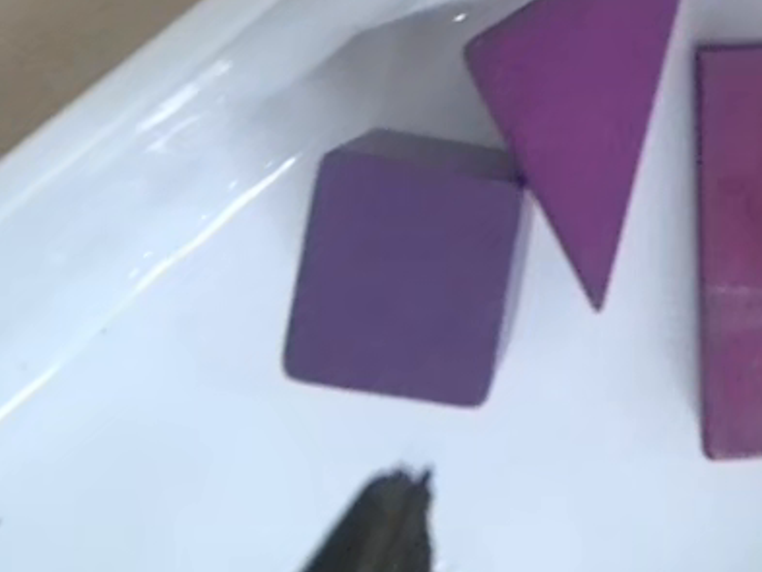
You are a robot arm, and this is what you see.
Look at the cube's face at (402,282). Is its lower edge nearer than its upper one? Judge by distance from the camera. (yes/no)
no
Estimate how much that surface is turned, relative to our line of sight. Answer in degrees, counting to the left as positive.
12
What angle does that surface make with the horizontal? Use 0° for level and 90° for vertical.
2 degrees
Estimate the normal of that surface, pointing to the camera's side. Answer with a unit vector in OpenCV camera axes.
(-0.22, 0.20, -0.95)
